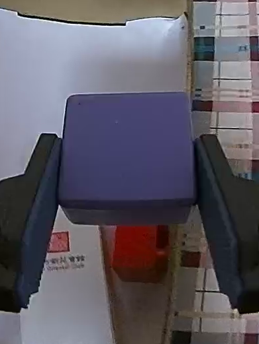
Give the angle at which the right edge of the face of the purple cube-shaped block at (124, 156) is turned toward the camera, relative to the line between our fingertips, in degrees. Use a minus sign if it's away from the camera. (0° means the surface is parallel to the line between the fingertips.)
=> 8
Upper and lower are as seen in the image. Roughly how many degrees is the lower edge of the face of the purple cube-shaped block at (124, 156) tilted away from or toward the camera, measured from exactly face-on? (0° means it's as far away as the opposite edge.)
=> 27° toward
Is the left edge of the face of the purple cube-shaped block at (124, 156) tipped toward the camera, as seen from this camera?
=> Nope
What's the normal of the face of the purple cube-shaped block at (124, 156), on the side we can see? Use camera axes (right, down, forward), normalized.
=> [-0.13, -0.42, -0.90]
